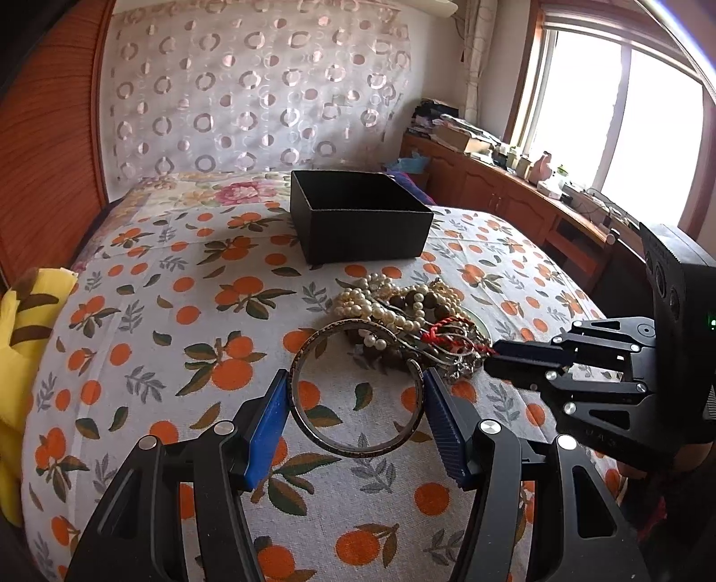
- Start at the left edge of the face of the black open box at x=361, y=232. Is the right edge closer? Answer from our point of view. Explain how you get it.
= Normal (right, down, forward): [0.32, 0.65, -0.69]
Result: No.
